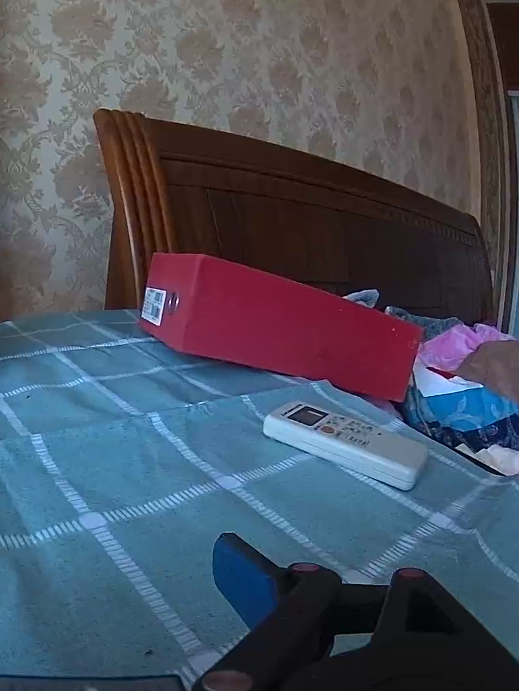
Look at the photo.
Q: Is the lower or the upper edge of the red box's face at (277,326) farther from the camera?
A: the lower edge
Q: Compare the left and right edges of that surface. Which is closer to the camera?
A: the left edge
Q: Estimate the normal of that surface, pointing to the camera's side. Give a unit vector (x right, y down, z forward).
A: [0.41, 0.24, -0.88]
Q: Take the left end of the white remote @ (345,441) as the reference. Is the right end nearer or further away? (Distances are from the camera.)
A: nearer
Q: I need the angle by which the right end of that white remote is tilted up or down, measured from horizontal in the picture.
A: down by 22 deg
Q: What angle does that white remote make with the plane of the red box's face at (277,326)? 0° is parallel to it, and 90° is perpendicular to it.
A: 56 deg
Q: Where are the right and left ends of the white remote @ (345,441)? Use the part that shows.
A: (422,472) and (267,411)
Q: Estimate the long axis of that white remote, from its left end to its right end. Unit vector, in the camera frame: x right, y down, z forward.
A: [0.85, 0.22, -0.48]
